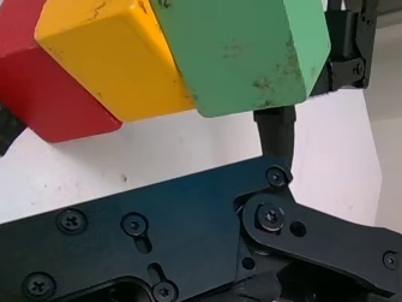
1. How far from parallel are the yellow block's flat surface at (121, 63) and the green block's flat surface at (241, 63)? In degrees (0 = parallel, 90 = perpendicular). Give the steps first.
Normal (right, down, forward): [-0.20, 0.82, -0.54]
Other normal: [-0.19, 0.66, -0.73]
Result: 14 degrees
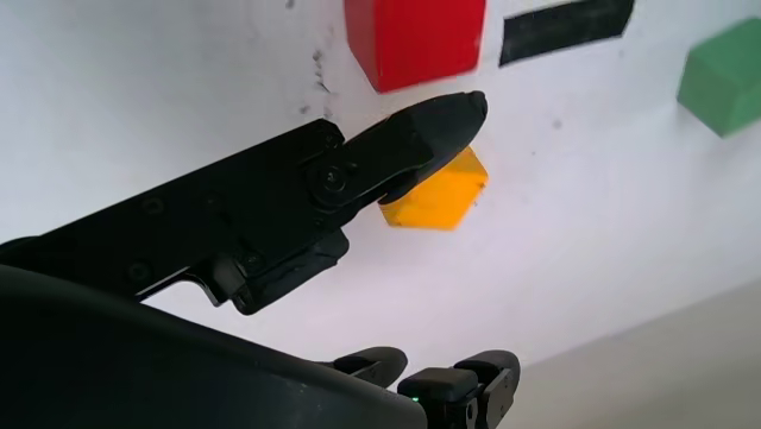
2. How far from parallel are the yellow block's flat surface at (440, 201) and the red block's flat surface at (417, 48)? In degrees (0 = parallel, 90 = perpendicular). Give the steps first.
Normal (right, down, forward): [0.32, 0.73, -0.60]
Other normal: [0.31, 0.72, -0.62]
Result: 2 degrees
